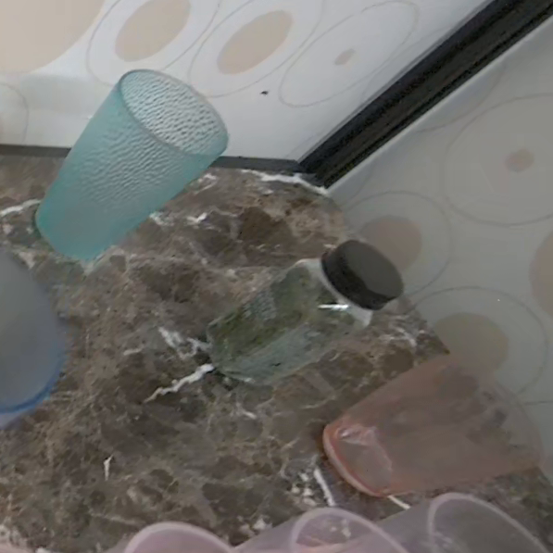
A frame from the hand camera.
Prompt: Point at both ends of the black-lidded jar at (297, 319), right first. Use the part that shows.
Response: (387, 256) and (218, 374)

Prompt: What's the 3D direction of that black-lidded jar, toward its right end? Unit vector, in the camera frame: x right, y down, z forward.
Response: [0.66, -0.62, -0.43]

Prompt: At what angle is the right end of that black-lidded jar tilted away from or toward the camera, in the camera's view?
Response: 27 degrees toward

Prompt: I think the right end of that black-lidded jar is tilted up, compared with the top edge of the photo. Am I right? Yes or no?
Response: yes

